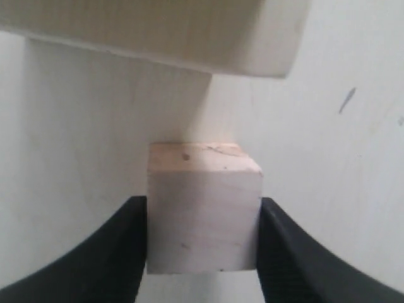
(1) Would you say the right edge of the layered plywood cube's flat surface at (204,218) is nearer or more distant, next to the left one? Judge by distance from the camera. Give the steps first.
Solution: Normal (right, down, forward): [0.14, 0.19, -0.97]
Result: more distant
